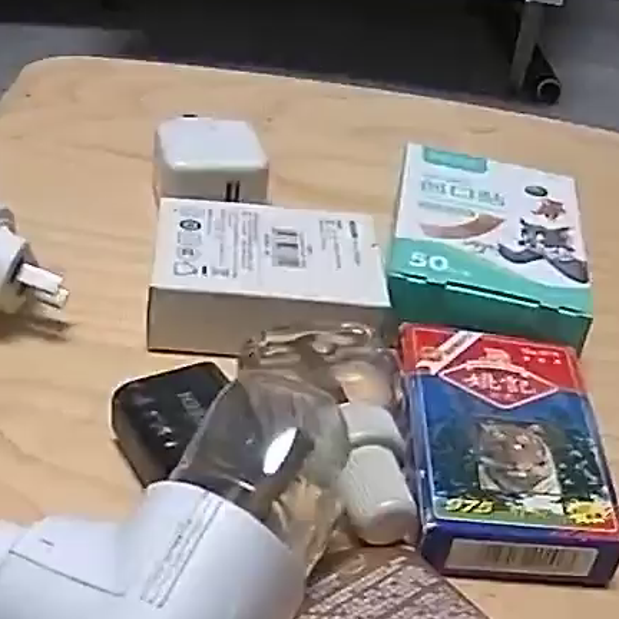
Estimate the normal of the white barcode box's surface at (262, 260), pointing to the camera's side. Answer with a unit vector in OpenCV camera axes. [0.14, -0.81, -0.58]
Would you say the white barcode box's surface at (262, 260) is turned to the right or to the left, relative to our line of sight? Right
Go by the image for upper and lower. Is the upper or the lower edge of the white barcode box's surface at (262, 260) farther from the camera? Upper
